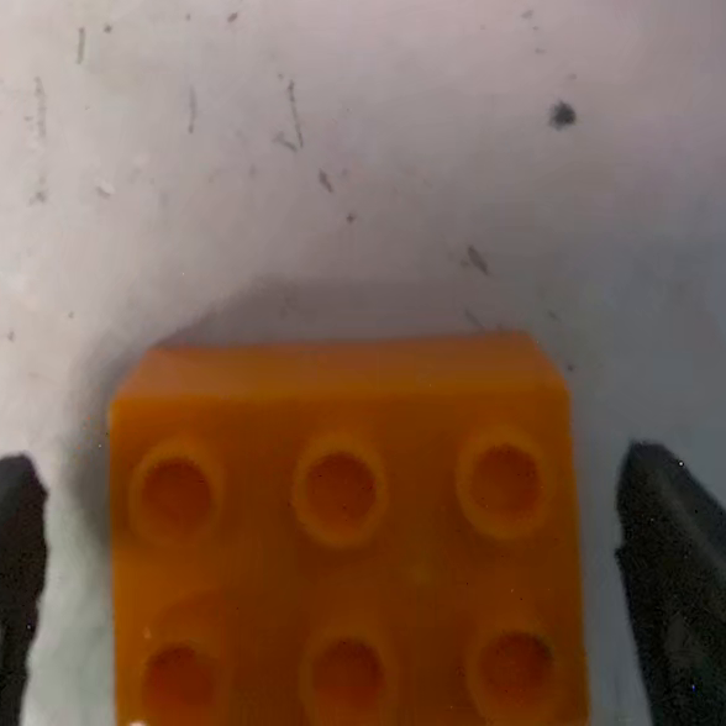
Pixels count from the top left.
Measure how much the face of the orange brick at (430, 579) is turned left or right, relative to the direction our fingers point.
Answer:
0°
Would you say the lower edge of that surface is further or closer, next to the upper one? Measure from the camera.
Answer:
further
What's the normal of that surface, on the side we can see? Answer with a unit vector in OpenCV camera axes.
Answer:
x=0.05, y=0.27, z=-0.96
